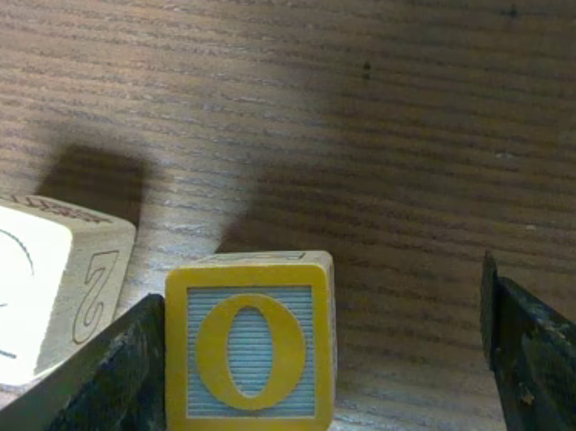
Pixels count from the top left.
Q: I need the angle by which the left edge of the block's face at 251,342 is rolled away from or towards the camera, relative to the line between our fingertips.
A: towards the camera by 1°
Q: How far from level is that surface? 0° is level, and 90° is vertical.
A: 5°
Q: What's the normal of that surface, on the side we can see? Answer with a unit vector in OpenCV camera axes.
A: (-0.04, -0.04, -1.00)
